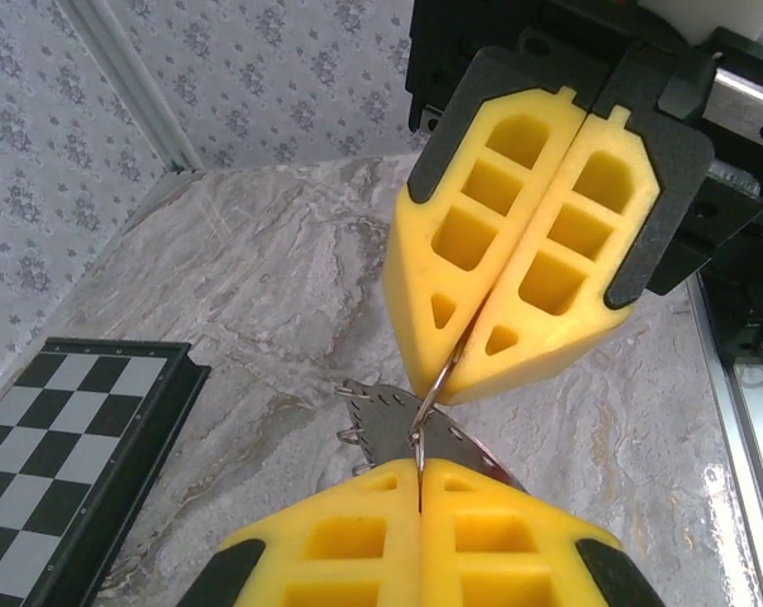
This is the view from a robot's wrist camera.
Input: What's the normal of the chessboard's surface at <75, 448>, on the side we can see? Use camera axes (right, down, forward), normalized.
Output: (-0.24, -0.65, -0.72)
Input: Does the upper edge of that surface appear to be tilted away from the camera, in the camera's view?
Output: Yes
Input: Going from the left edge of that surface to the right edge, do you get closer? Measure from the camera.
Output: Yes
